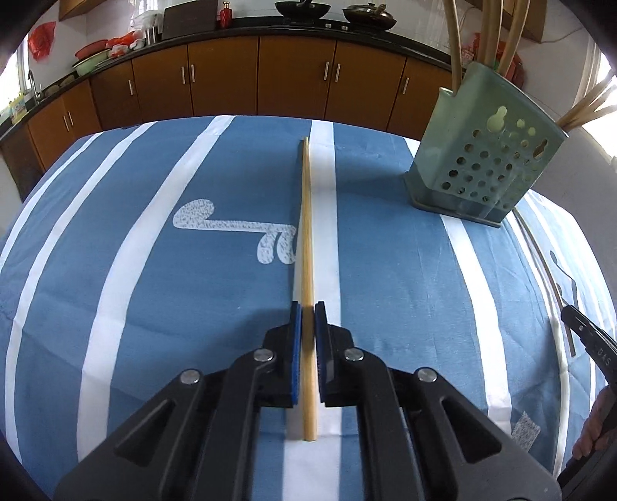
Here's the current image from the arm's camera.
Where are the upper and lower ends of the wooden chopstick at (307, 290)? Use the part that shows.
(305, 137) and (310, 441)

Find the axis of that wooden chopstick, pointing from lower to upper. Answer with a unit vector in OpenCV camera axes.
[-0.02, -0.80, 0.61]

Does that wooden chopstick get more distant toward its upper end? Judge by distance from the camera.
Yes

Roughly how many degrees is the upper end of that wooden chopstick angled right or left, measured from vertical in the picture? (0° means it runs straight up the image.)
1 degree left

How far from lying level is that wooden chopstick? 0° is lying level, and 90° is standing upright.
1 degree

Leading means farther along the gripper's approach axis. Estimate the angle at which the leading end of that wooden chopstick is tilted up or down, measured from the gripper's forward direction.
38 degrees up

